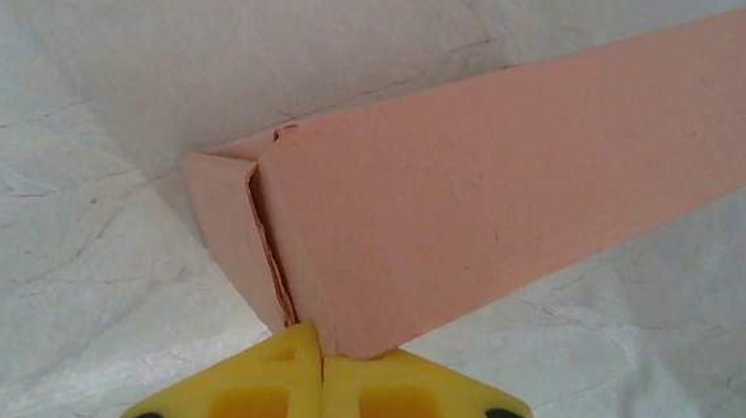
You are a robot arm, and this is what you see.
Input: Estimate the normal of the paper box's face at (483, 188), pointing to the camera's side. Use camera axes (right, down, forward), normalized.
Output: [0.38, -0.22, -0.90]
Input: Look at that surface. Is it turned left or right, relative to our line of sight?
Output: right
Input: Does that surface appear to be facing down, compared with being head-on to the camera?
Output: nope
